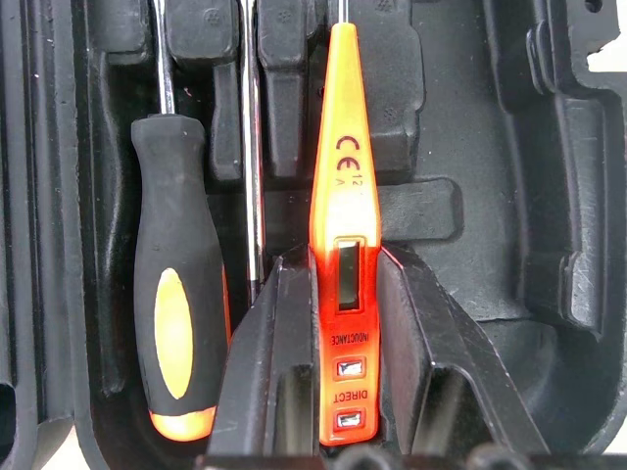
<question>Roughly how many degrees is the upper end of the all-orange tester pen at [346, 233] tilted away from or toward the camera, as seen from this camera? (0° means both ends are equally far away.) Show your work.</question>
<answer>Ends: upper [339, 18]; lower [352, 446]
Axis, lower to upper (right, down, forward): x=-0.04, y=-1.00, z=-0.08
Result: toward the camera by 6 degrees</answer>
